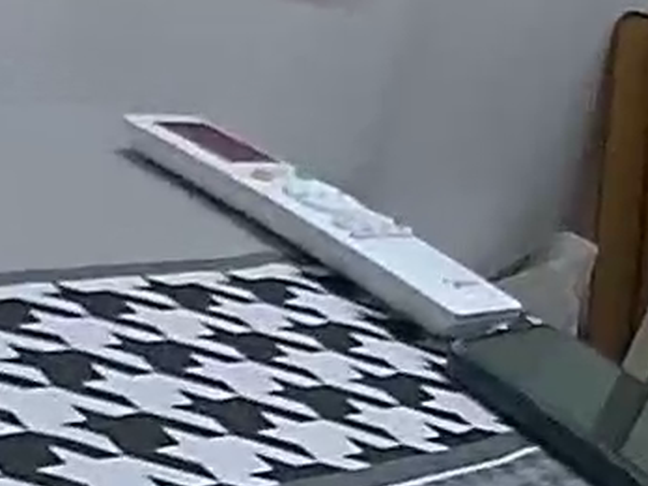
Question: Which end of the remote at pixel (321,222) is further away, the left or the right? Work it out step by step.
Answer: Ends: left (128,113); right (509,339)
Axis, right to left (right, down, forward): x=-0.72, y=-0.44, z=0.55
Result: Left

